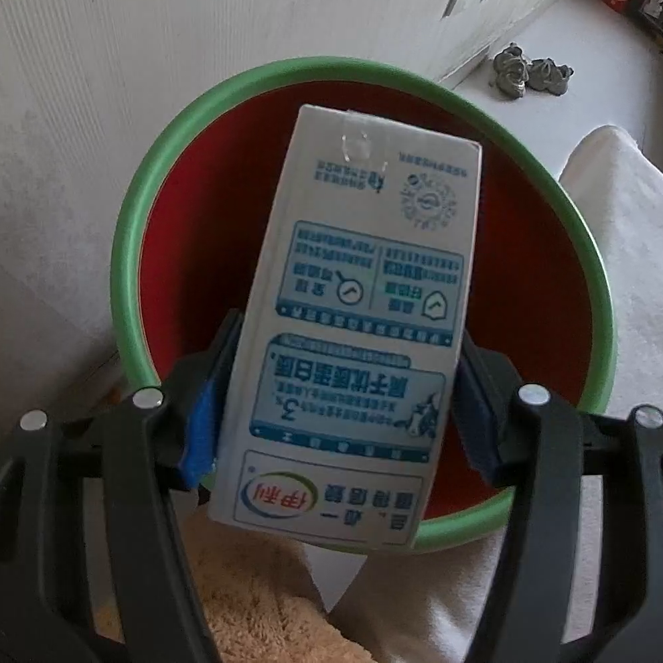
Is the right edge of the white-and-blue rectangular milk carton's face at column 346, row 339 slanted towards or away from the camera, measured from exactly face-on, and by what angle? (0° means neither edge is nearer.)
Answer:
5 degrees away.
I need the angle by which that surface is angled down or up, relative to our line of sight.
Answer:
1 degree down.
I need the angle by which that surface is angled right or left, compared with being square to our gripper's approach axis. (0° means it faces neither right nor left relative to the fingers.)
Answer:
4 degrees right.
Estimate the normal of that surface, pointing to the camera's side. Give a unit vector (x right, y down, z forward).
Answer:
[0.05, 0.00, -1.00]
